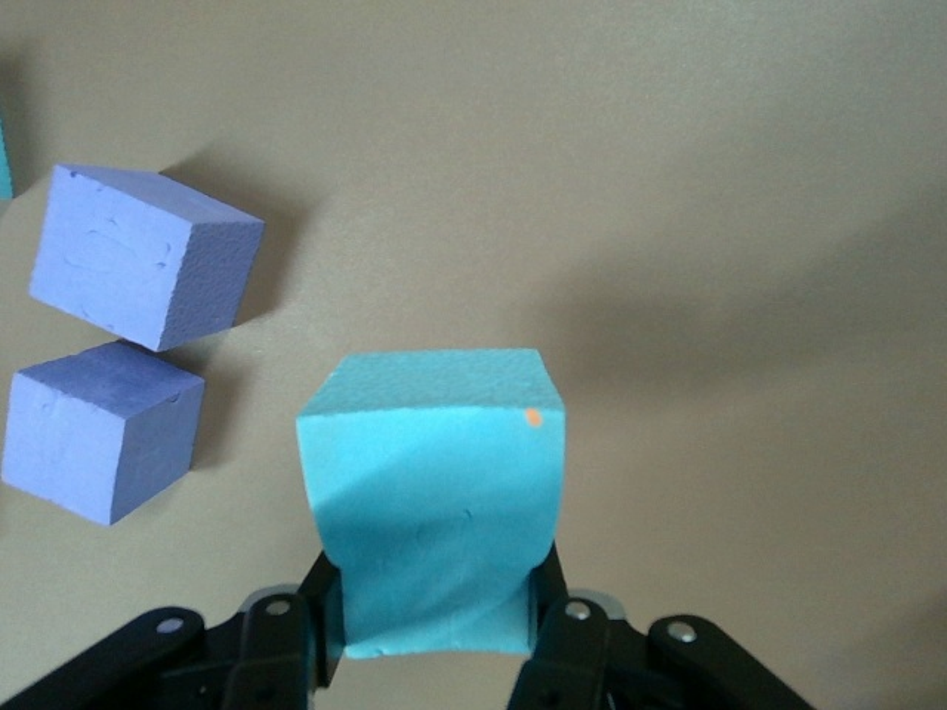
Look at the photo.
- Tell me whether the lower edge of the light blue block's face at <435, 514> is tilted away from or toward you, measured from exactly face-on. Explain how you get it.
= Normal (right, down, forward): [0.02, 0.28, -0.96]
Result: Away from me
